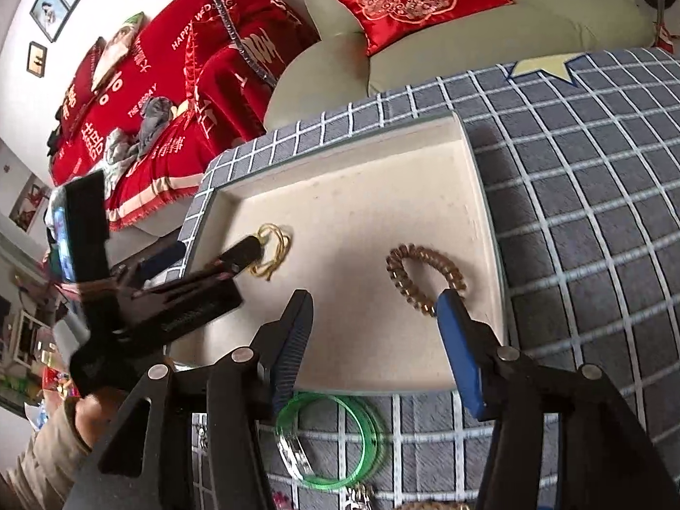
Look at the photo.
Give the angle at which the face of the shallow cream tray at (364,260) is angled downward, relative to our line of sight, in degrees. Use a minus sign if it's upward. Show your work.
Normal (right, down, forward): (-0.46, -0.43, -0.78)
Result: -27

